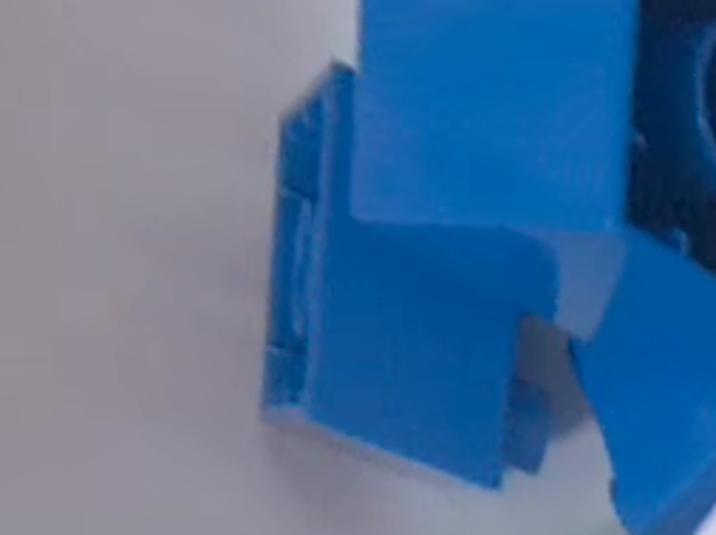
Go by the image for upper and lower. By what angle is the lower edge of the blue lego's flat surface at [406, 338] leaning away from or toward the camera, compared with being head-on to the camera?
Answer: 4° toward
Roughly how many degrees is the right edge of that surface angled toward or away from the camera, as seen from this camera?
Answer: 7° away
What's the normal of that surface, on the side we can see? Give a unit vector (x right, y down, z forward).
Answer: x=0.11, y=-0.09, z=-0.99
